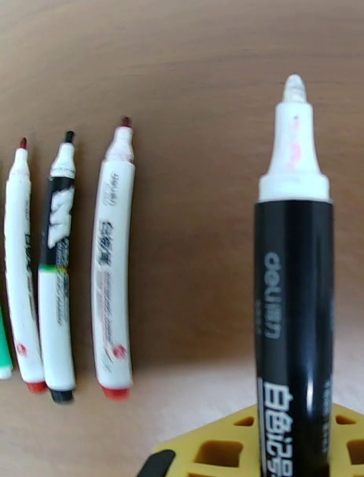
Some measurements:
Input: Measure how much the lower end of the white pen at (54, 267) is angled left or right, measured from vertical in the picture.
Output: 1° left
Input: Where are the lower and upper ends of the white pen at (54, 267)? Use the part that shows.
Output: (66, 402) and (71, 131)
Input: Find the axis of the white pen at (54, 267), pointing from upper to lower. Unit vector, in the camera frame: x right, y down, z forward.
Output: [-0.03, 0.99, -0.11]
